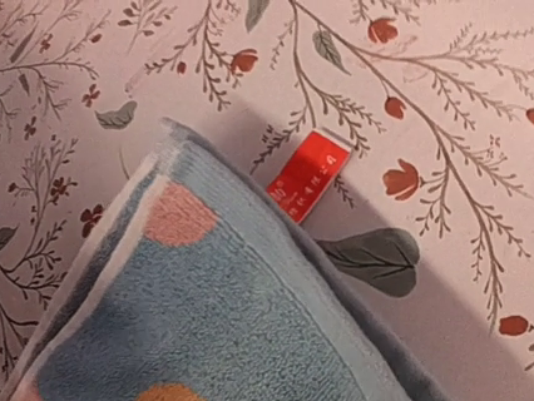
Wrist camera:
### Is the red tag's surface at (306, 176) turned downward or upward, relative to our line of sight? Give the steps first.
Normal (right, down, forward): (-0.39, -0.25, -0.89)
Result: up

